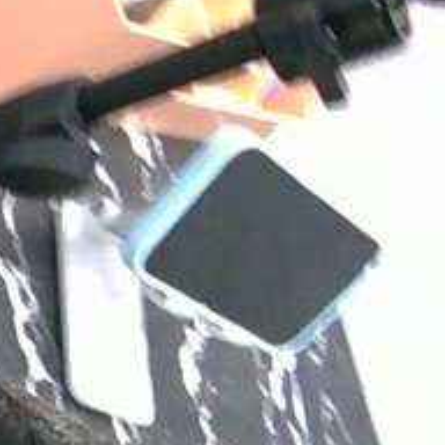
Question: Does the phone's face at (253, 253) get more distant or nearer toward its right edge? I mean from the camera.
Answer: more distant

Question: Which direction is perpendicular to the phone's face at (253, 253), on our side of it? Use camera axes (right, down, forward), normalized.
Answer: [0.64, 0.53, -0.56]

